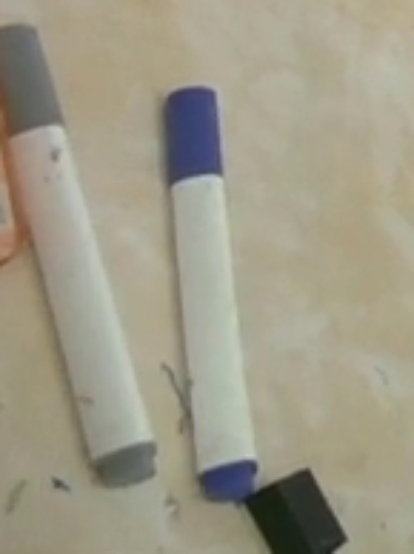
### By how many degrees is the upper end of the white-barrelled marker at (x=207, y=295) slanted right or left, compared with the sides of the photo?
Left by 5 degrees

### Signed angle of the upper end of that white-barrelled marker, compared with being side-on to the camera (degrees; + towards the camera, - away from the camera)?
-30

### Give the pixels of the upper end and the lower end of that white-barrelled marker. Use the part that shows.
(x=189, y=87) and (x=227, y=503)

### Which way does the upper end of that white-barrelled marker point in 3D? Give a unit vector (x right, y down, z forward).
x=-0.07, y=-0.86, z=0.51

